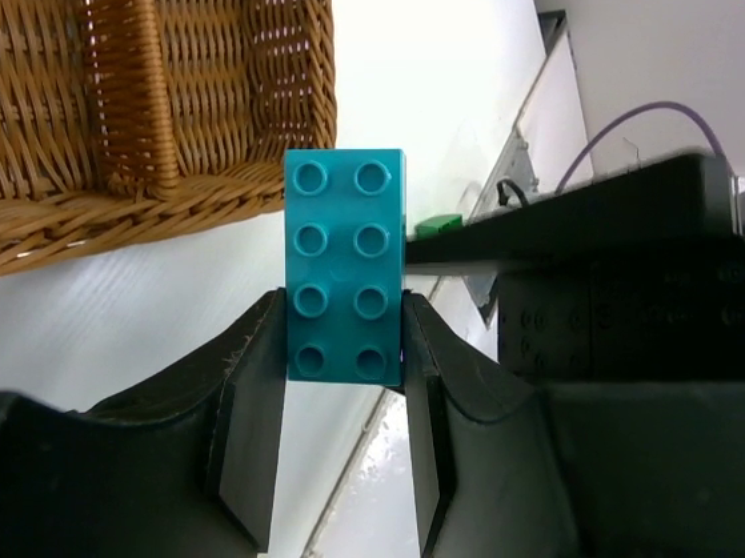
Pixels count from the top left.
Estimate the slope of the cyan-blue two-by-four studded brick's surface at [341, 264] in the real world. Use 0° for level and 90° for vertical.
57 deg
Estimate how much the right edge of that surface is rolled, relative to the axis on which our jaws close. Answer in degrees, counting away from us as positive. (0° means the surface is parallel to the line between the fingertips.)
-3
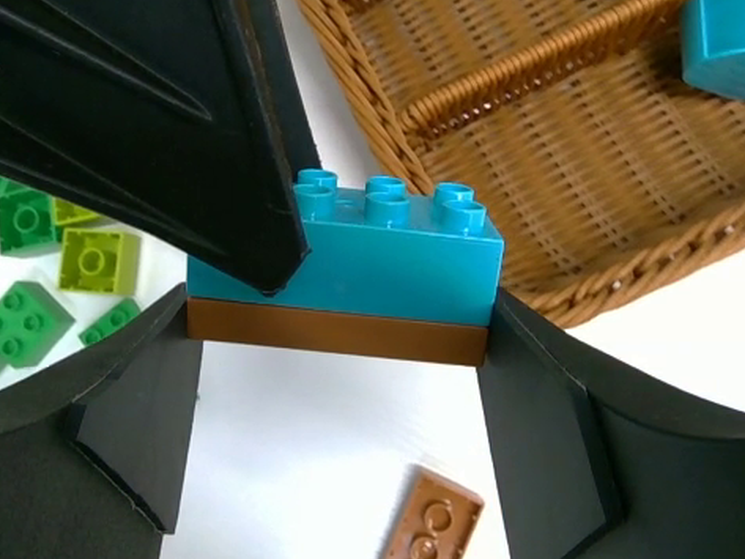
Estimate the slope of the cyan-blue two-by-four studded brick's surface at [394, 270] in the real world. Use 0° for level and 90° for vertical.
26 deg
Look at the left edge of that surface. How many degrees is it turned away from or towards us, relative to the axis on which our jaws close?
1 deg away from us
